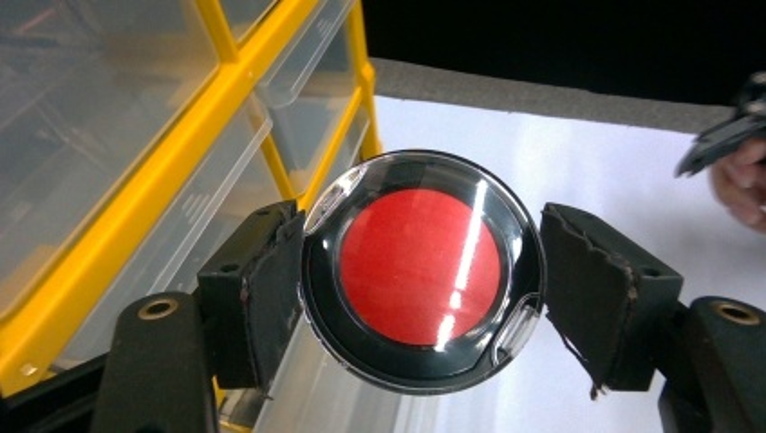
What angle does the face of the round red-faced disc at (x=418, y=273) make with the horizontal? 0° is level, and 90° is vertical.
15°
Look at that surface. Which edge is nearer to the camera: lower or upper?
The lower edge
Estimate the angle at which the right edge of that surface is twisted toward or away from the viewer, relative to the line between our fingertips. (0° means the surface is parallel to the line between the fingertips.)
1° toward the viewer
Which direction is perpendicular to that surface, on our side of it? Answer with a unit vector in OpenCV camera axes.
x=-0.02, y=-0.36, z=-0.93
